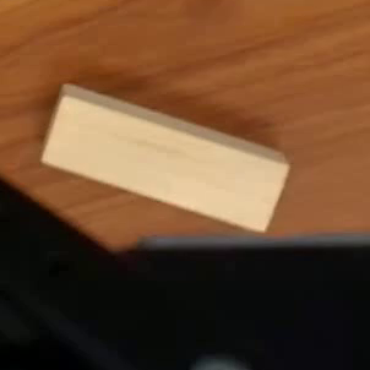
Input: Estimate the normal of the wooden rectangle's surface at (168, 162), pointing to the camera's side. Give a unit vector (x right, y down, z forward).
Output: x=0.08, y=0.42, z=-0.91
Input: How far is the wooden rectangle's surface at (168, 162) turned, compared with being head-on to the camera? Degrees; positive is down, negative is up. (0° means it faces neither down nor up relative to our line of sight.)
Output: 23
